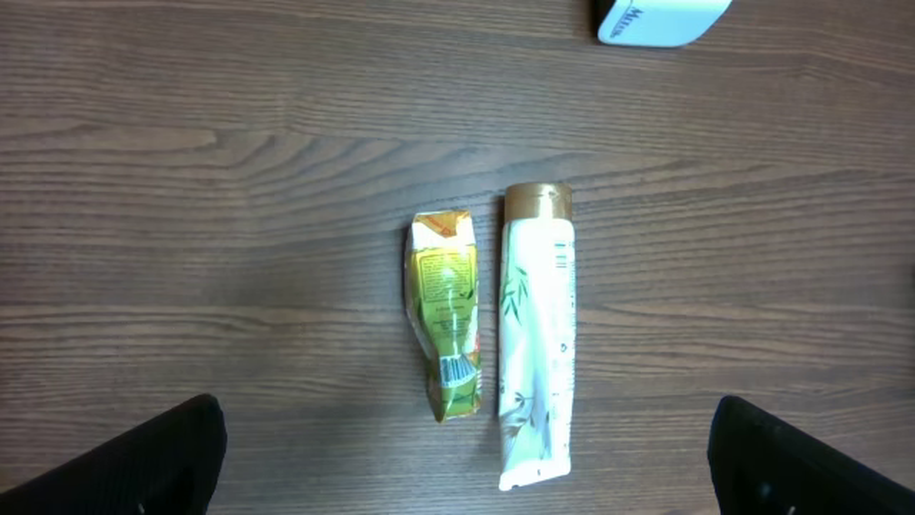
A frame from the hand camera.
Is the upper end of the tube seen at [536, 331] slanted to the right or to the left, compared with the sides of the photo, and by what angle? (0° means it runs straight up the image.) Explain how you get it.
Ends: upper [539, 183]; lower [531, 493]
Result: to the right by 2 degrees
